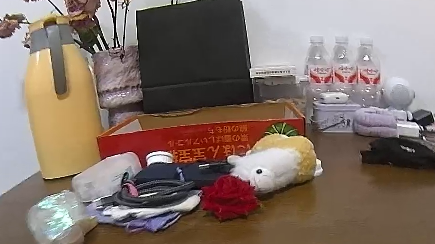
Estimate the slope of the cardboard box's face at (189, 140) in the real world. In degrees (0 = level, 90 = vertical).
89 degrees
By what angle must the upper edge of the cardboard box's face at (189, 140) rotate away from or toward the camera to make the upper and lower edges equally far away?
turn it away from the camera by 14 degrees
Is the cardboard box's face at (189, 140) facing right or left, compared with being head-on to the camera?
left
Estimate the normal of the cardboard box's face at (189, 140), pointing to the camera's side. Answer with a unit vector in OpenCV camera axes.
[-0.08, 0.18, -0.98]
